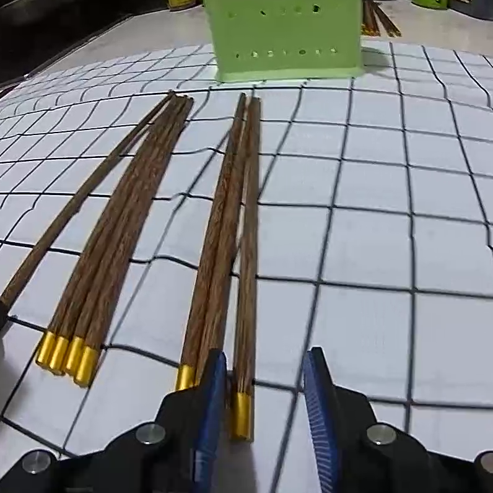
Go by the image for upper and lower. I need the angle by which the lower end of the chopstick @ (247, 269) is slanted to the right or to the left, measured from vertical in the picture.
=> 2° to the left
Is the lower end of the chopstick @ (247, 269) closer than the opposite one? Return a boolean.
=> true
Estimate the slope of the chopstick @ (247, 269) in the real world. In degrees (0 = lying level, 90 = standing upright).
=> 0°
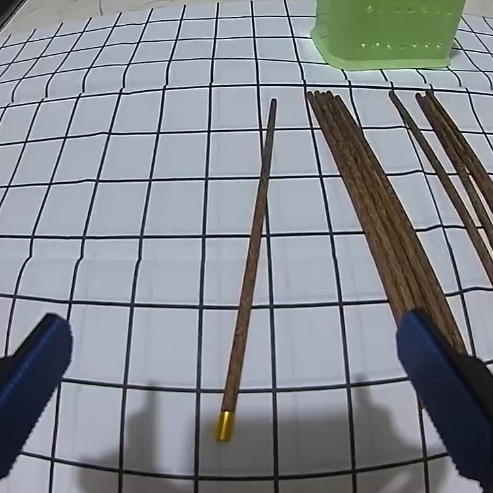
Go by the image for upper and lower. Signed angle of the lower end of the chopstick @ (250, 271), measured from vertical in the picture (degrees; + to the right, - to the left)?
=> -9
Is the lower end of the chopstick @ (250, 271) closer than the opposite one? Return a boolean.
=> true
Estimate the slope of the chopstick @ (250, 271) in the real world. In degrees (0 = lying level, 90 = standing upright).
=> 0°
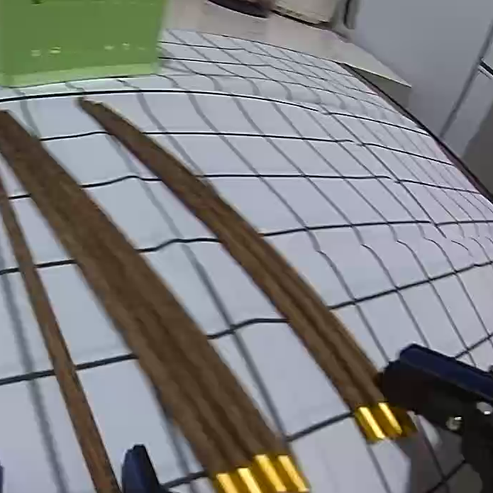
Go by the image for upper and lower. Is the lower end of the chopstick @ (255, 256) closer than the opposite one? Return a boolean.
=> true
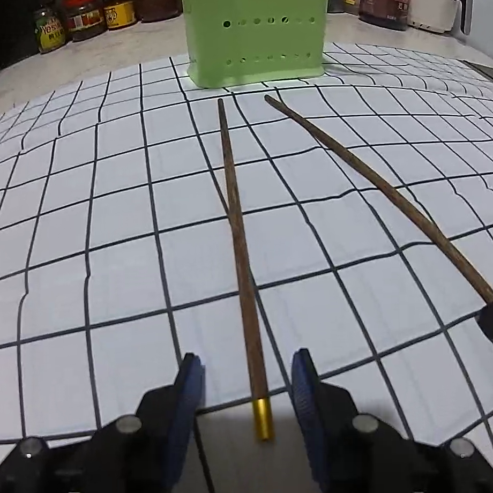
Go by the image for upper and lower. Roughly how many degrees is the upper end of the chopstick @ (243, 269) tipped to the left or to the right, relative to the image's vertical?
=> 8° to the left
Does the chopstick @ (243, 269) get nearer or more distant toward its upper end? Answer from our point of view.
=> more distant
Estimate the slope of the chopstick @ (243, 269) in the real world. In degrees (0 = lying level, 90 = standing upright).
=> 0°
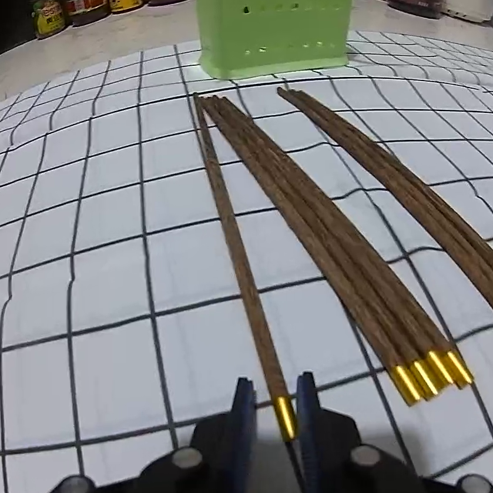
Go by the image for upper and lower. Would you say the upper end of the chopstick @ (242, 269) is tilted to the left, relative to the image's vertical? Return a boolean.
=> true
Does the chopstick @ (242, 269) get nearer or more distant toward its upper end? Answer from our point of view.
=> more distant
